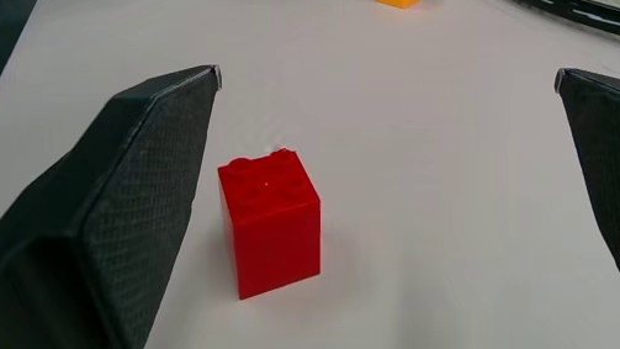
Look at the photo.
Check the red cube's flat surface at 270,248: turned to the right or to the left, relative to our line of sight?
Right.
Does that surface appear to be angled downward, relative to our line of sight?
Yes.
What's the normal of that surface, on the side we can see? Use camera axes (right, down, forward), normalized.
x=0.29, y=0.58, z=-0.76
